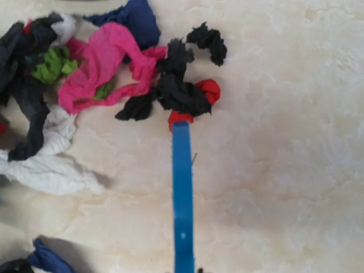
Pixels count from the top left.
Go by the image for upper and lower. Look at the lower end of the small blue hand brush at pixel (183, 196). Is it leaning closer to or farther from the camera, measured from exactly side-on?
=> farther
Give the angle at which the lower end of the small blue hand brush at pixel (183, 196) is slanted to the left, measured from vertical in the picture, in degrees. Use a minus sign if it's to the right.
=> -2
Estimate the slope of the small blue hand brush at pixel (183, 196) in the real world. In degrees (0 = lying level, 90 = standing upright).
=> 19°
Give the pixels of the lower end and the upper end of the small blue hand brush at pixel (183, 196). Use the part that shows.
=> (185, 272) and (180, 122)
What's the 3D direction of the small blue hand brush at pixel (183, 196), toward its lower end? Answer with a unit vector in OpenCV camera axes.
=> x=0.03, y=1.00, z=0.08
